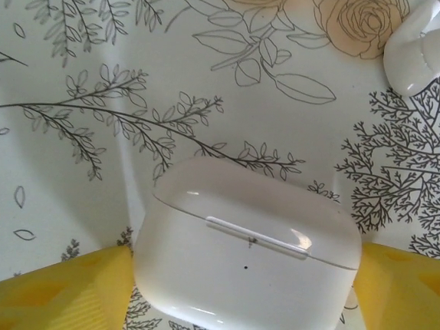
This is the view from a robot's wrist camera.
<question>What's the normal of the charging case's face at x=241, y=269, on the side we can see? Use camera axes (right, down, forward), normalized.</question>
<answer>x=-0.07, y=0.01, z=-1.00</answer>
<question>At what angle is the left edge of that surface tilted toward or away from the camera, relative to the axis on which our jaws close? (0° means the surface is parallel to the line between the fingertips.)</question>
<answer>0°</answer>
